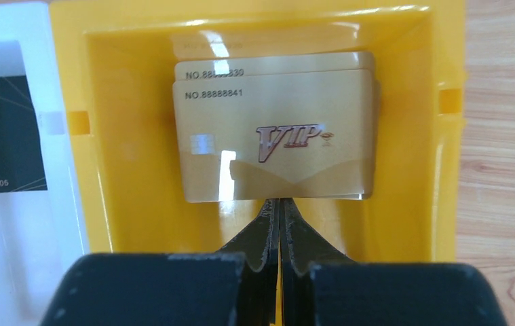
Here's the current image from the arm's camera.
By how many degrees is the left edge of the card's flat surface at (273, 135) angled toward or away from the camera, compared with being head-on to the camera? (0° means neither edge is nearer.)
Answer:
away by 5 degrees
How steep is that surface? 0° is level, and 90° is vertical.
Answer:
3 degrees
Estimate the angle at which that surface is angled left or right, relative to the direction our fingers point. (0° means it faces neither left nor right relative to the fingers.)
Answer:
left by 5 degrees
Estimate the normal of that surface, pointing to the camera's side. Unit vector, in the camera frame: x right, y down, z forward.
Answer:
x=-0.15, y=0.16, z=-0.98
